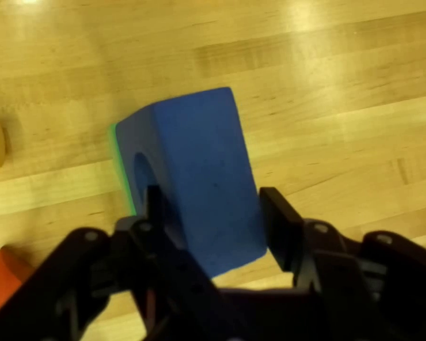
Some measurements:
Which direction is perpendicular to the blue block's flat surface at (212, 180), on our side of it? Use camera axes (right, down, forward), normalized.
[0.40, -0.07, -0.91]
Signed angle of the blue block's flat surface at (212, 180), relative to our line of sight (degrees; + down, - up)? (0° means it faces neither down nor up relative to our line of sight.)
-3
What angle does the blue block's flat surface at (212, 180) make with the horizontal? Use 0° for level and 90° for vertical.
8 degrees
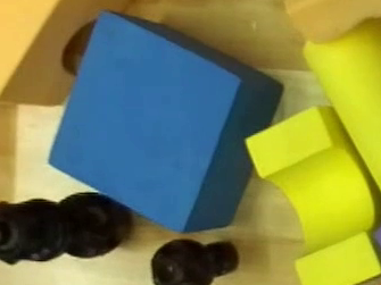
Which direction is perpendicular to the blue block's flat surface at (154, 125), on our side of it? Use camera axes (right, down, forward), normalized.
[-0.58, -0.01, -0.82]
